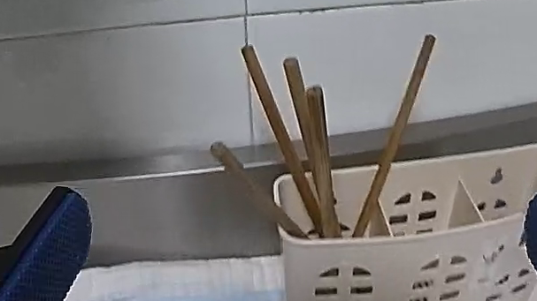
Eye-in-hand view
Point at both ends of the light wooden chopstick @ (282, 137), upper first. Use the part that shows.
(245, 46) and (321, 228)
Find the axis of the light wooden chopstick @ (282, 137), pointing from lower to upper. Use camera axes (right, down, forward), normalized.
[-0.37, -0.88, -0.30]
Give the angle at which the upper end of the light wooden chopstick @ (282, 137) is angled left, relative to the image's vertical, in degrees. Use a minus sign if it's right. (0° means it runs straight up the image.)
23
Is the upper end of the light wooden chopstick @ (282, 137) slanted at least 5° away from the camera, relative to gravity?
yep
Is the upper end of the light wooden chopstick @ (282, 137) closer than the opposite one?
yep
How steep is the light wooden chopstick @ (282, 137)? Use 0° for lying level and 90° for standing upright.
64°
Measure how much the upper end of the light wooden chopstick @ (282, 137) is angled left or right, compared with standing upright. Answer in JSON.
{"direction": "left", "degrees": 21}
